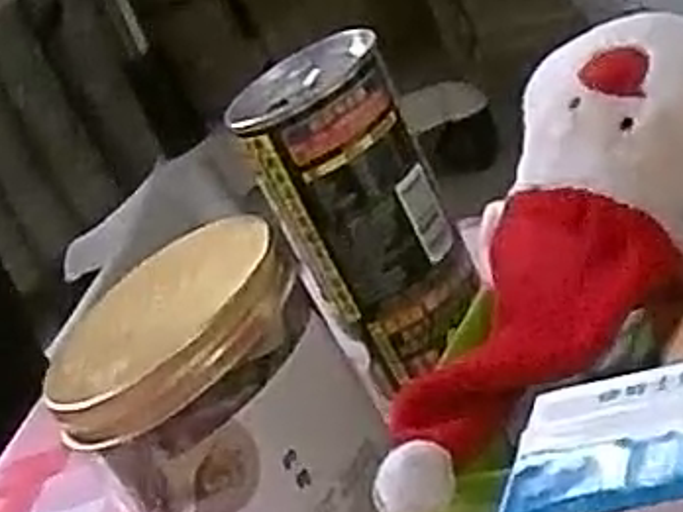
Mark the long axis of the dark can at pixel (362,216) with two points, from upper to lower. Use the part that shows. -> (293,54) and (437,377)
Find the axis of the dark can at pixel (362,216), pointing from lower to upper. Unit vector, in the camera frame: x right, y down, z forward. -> [-0.44, -0.83, -0.34]
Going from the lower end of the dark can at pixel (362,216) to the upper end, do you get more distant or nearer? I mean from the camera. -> nearer
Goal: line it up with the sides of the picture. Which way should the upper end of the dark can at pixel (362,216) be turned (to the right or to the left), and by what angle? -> turn it right by 24°
